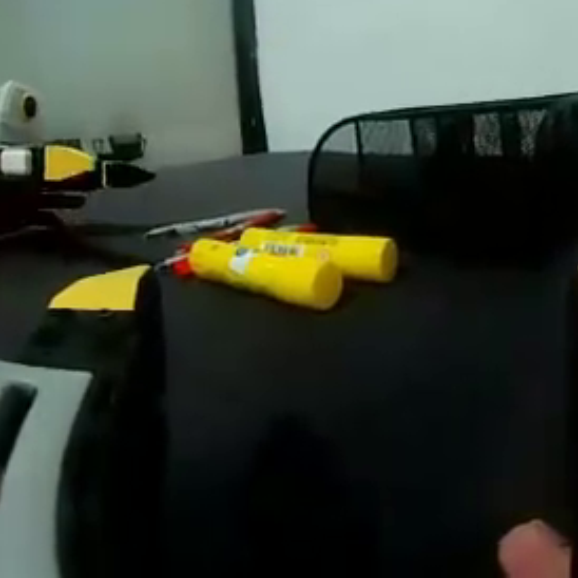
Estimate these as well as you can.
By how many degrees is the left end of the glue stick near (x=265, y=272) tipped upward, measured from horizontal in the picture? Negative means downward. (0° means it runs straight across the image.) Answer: 14
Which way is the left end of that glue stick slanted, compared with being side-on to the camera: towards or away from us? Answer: away
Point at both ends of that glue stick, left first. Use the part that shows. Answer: (x=189, y=251) and (x=341, y=289)
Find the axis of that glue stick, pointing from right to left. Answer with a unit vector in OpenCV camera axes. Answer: x=-0.75, y=-0.18, z=0.64
